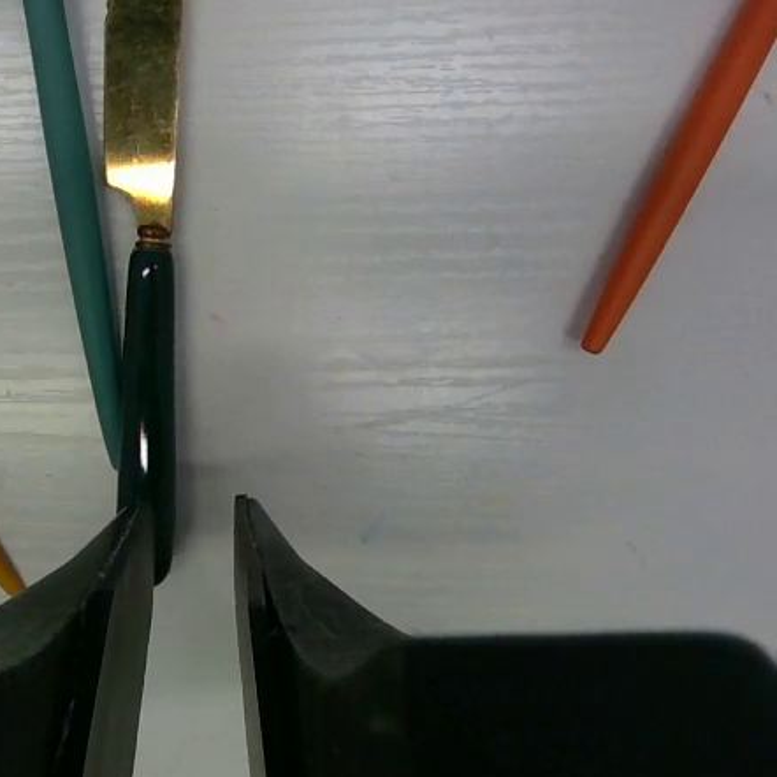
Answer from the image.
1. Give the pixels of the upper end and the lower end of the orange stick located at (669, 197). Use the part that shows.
(773, 0) and (590, 352)
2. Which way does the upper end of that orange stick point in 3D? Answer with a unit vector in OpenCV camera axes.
x=0.38, y=-0.91, z=-0.14
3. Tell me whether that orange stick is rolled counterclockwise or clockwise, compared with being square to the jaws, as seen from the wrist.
CW
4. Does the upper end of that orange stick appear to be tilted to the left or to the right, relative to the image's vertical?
Right
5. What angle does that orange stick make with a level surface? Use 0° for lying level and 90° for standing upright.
3°
